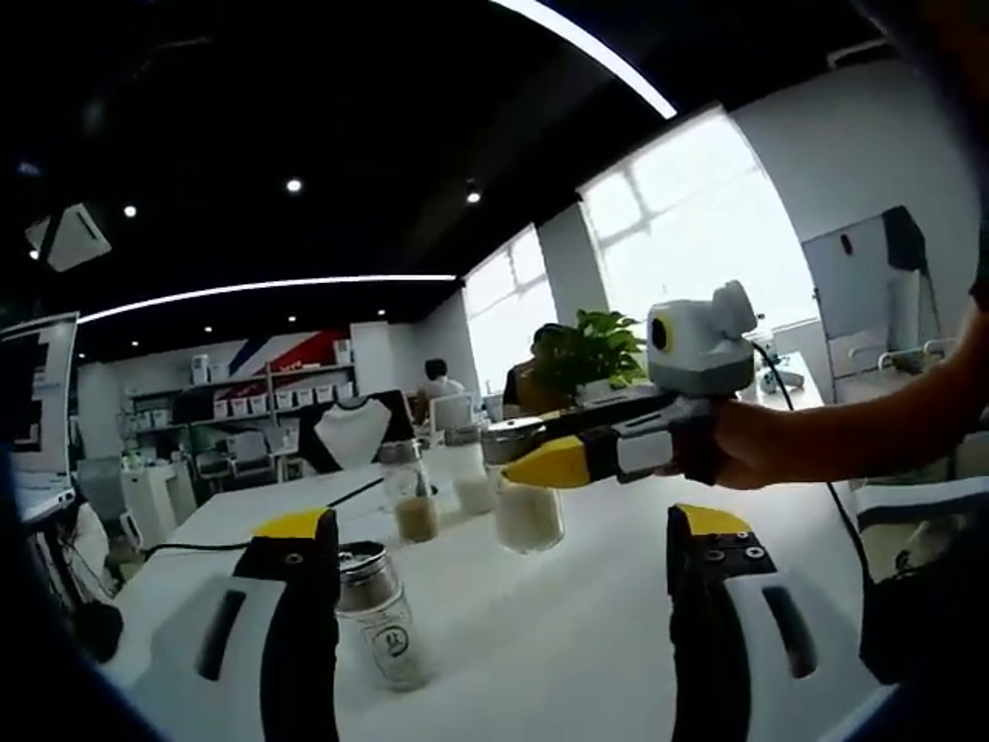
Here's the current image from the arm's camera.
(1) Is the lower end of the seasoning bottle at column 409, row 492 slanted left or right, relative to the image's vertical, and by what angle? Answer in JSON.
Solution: {"direction": "right", "degrees": 14}
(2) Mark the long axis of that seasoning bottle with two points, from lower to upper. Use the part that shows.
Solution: column 423, row 541 and column 397, row 442
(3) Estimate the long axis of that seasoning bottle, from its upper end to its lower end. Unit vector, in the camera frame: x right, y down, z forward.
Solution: [0.20, 0.98, -0.09]
